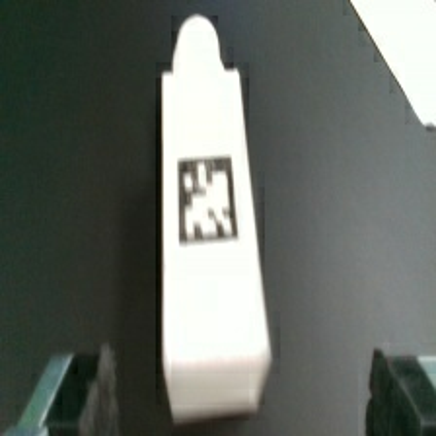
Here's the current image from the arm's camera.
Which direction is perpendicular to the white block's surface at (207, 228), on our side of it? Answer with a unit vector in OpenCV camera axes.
x=0.03, y=-0.54, z=-0.84
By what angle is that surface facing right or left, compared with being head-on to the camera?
0 degrees
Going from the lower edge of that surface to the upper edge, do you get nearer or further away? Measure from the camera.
further away
